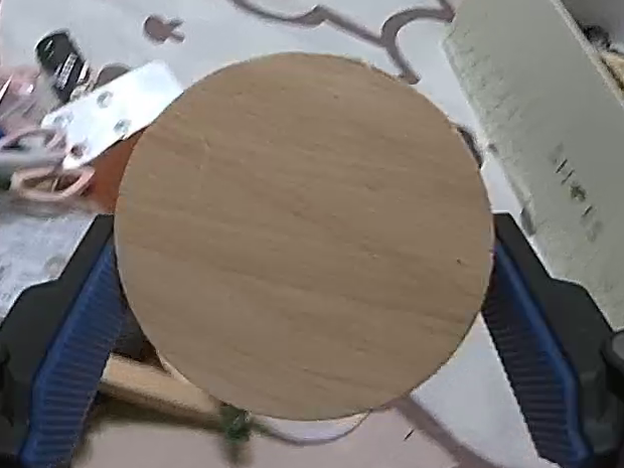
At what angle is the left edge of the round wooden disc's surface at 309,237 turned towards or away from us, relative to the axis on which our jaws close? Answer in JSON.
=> {"direction": "away", "degrees": 5}
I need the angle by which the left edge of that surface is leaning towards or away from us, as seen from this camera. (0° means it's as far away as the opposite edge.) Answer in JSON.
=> {"direction": "away", "degrees": 4}
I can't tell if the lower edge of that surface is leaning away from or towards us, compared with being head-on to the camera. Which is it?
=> Away.
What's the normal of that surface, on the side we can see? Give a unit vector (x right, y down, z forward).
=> (-0.06, 0.14, -0.99)
